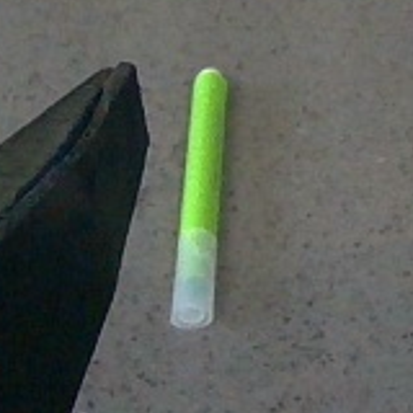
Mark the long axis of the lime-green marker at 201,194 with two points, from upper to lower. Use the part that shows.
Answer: 212,70 and 189,326
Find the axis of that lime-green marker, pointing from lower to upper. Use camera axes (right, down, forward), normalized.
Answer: [0.04, -0.76, 0.65]
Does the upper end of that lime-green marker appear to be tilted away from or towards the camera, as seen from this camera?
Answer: away
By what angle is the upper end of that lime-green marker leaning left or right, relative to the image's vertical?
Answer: 5 degrees right
